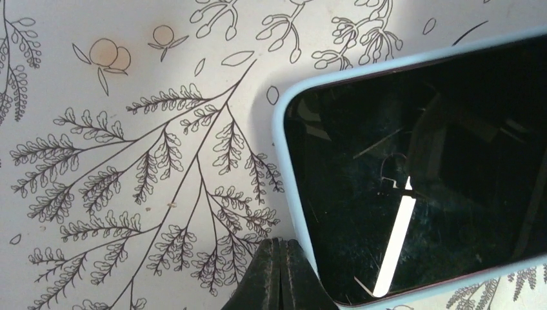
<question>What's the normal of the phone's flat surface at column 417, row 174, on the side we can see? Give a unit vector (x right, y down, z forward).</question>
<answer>x=0.03, y=0.04, z=-1.00</answer>
